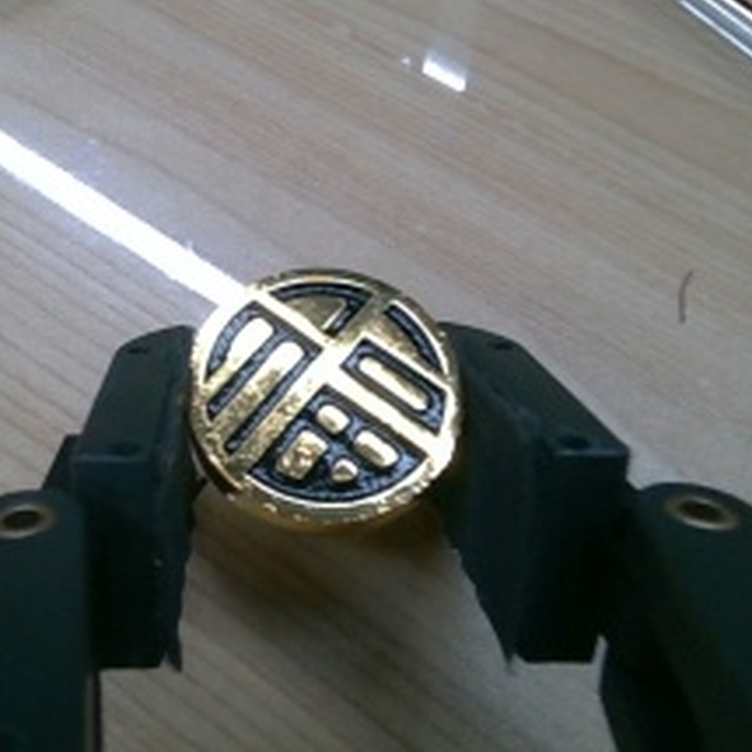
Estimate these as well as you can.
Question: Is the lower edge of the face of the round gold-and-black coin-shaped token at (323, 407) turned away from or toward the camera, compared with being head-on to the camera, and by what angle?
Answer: toward the camera by 18°

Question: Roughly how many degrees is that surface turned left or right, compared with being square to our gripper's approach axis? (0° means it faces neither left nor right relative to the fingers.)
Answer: left by 5°

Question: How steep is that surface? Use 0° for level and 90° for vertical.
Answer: 4°

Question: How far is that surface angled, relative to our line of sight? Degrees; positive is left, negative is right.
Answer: -2

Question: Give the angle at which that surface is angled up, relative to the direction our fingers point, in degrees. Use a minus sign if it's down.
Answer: 41

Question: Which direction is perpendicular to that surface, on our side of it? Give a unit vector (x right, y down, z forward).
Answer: [0.10, -0.34, -0.93]

